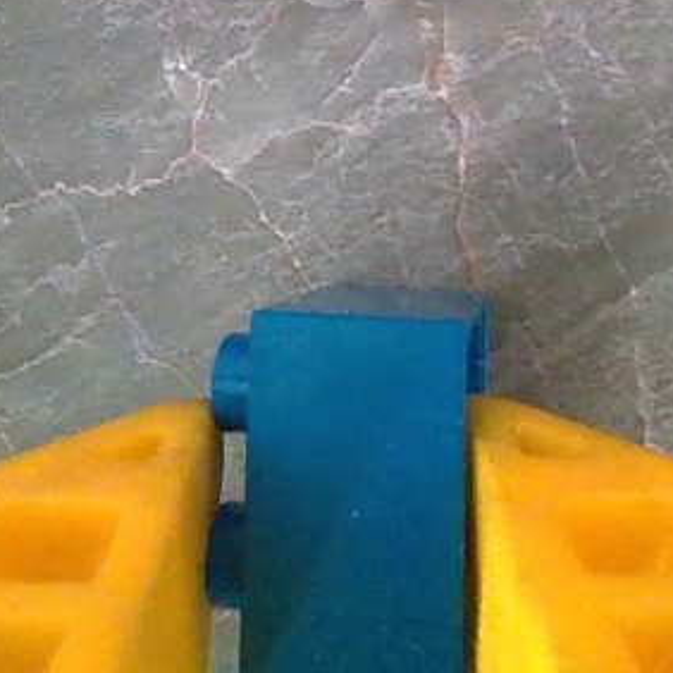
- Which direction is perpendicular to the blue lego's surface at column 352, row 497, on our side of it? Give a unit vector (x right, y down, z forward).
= x=-0.17, y=0.15, z=-0.97
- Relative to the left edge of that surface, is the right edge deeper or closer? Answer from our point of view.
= Closer
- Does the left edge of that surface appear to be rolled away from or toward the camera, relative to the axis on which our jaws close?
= Away
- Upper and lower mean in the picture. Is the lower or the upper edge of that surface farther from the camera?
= Lower
